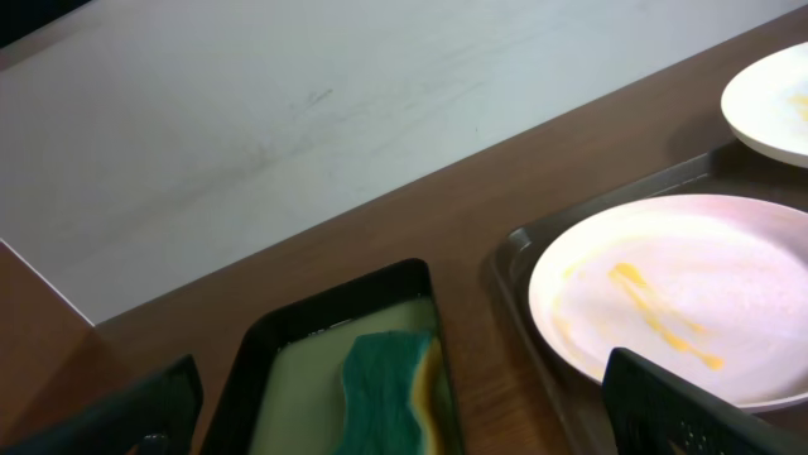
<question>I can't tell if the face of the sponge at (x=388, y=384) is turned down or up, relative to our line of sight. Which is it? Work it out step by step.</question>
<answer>Normal (right, down, forward): [-0.33, -0.81, -0.48]
Result: Up.</answer>
